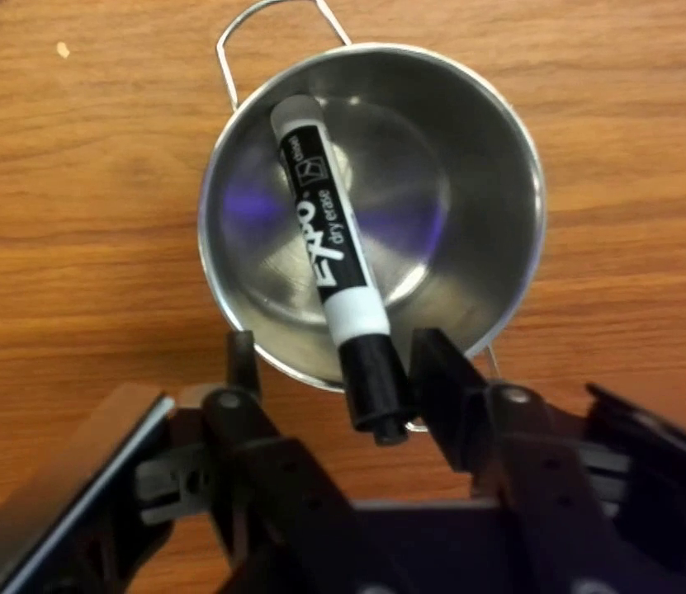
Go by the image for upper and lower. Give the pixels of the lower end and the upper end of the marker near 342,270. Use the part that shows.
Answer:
390,444 and 294,96
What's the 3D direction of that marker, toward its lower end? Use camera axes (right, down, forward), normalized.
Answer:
[0.24, 0.90, -0.36]
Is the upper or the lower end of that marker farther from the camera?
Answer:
the upper end
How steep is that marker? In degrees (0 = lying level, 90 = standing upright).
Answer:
33°
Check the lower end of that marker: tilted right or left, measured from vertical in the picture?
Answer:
right
